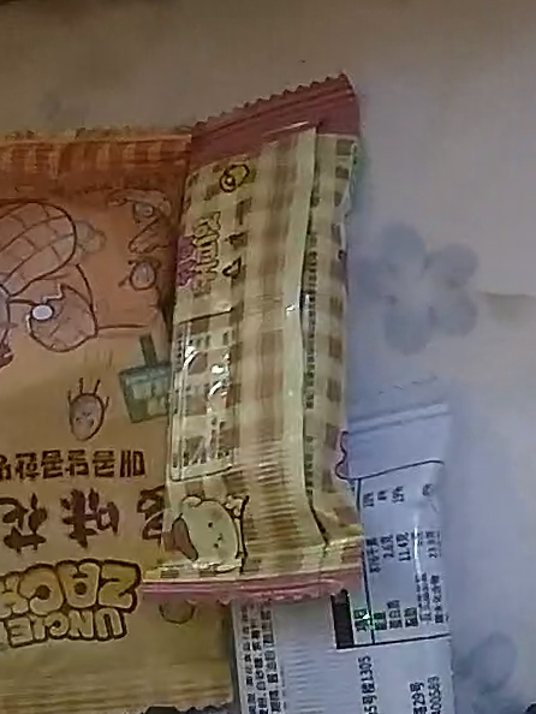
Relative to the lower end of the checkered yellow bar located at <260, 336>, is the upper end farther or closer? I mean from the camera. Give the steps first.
Ends: upper <268, 74>; lower <260, 602>
Axis, lower to upper (right, down, forward): [0.00, -0.91, 0.41]
Result: farther

